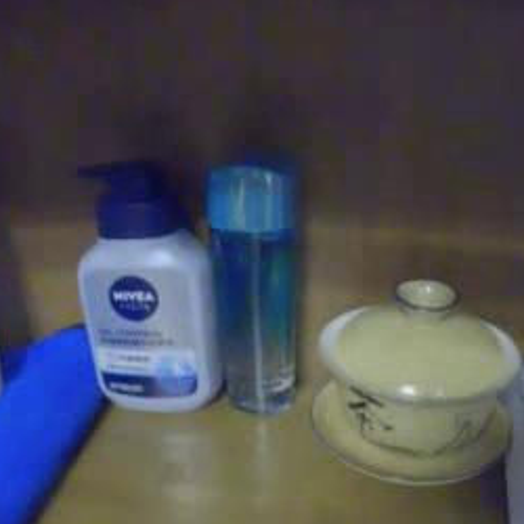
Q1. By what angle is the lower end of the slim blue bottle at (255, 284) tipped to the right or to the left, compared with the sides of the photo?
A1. To the right by 4 deg

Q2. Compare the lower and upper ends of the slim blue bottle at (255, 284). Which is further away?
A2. The lower end

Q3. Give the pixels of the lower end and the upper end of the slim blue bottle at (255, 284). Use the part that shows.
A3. (265, 414) and (246, 156)

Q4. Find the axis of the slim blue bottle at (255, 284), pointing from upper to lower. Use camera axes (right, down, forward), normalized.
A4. (0.06, 0.91, 0.40)

